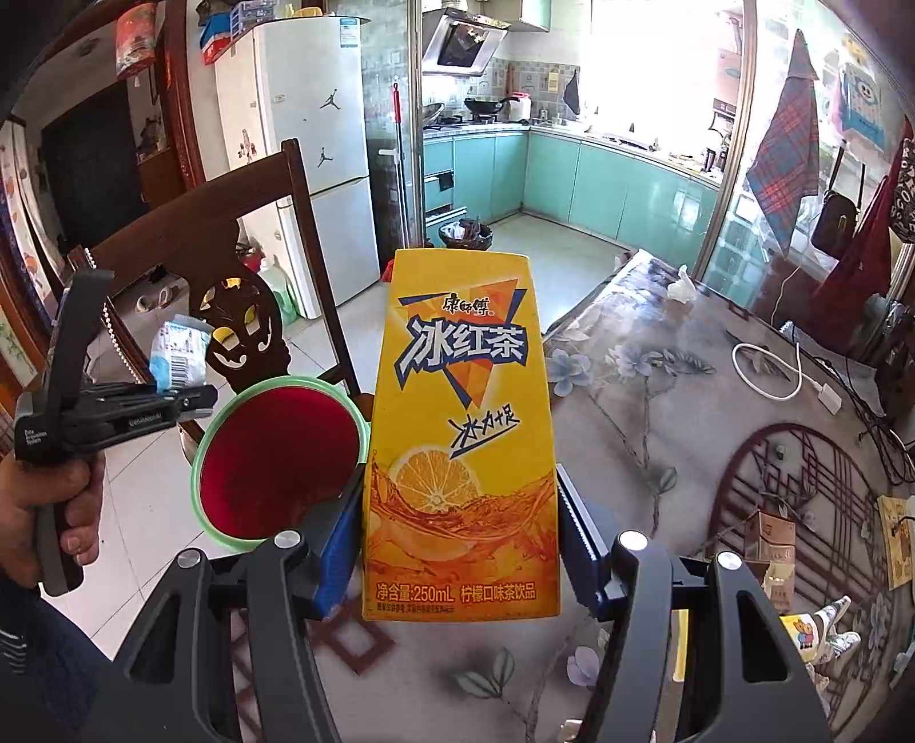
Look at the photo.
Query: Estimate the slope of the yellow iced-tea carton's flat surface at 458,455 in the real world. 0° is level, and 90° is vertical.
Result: 18°.
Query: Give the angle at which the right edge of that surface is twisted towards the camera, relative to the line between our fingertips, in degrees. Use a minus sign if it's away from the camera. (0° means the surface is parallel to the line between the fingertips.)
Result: -4
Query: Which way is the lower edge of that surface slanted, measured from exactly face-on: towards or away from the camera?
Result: Towards the camera.
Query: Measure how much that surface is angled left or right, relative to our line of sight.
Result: 5° right.
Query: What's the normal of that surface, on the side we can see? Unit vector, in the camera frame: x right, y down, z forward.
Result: x=0.08, y=-0.44, z=-0.90
